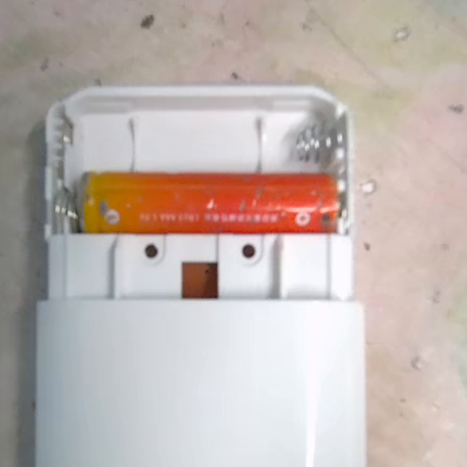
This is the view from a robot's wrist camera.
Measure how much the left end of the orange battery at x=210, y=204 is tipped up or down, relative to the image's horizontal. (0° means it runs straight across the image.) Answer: 1 degree down
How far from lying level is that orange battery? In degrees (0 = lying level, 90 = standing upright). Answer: 2 degrees
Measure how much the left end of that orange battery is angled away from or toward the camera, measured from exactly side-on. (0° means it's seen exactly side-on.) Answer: 1 degree toward
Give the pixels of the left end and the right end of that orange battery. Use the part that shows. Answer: x=82, y=205 and x=340, y=203
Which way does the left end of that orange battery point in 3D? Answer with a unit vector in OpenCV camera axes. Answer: x=-1.00, y=0.00, z=-0.06
